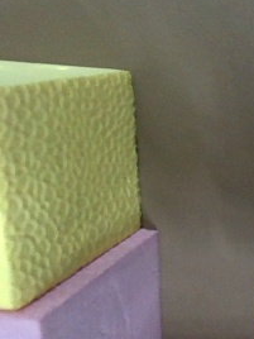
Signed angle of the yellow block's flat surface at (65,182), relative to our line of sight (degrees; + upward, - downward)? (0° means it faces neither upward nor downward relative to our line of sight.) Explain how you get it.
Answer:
Normal (right, down, forward): x=0.85, y=0.08, z=-0.53
Result: -9
